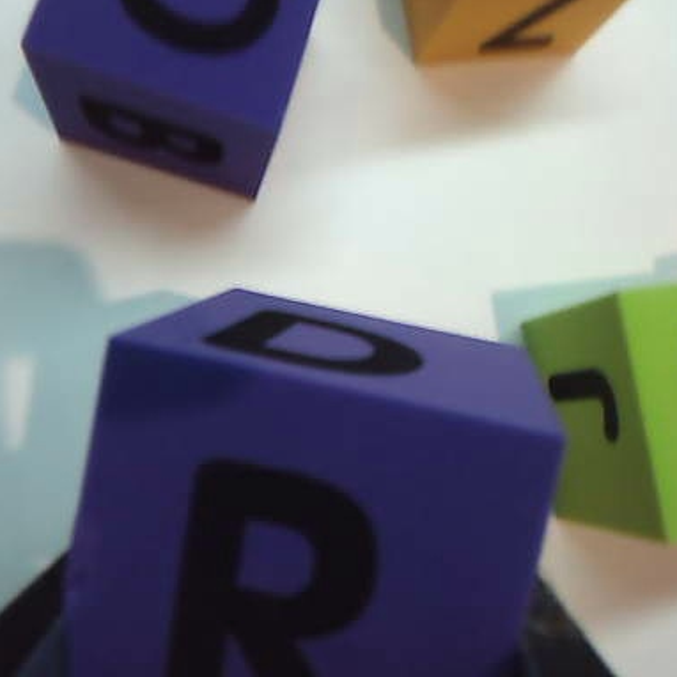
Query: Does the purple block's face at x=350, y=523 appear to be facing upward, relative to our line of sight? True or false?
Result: False
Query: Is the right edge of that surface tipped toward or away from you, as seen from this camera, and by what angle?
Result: 6° toward
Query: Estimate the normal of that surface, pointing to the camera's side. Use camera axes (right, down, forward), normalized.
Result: x=-0.11, y=0.23, z=-0.97
